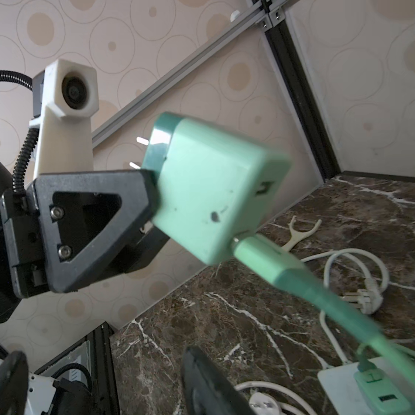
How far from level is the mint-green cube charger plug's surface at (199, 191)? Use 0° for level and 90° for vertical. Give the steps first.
Normal (right, down, forward): (-0.49, 0.11, -0.87)
Up: (-0.44, -0.79, -0.43)
Result: 60 degrees.
